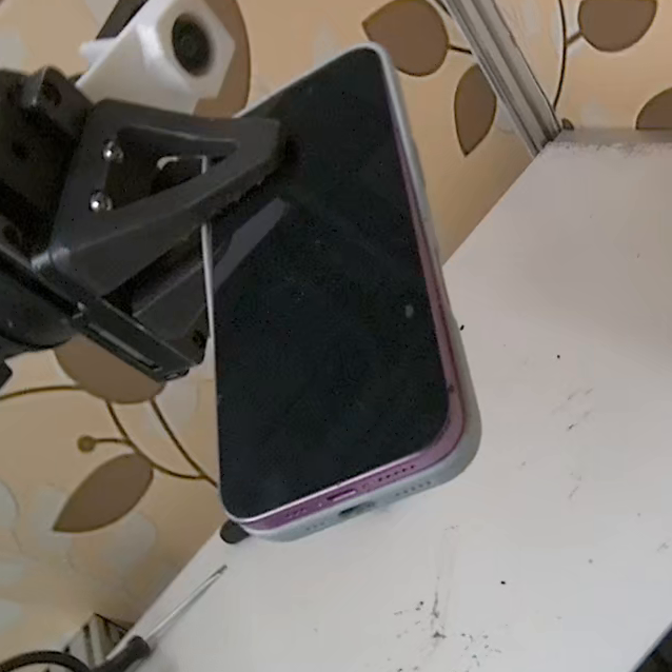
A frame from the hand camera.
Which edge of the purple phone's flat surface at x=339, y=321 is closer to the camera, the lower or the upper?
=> Lower.
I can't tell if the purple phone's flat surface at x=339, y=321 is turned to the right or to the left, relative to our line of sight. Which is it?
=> Left.
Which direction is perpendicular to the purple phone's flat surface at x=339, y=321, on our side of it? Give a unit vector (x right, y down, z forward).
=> (-0.50, -0.50, -0.70)
